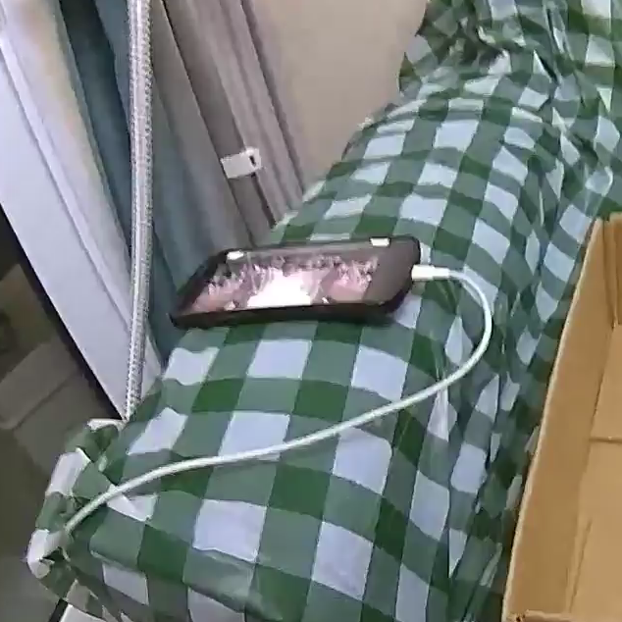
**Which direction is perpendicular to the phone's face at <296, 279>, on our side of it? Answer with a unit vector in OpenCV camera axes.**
[-0.25, -0.80, -0.54]

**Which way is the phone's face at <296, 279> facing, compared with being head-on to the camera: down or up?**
Up.

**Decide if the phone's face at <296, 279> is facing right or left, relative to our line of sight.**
Left.

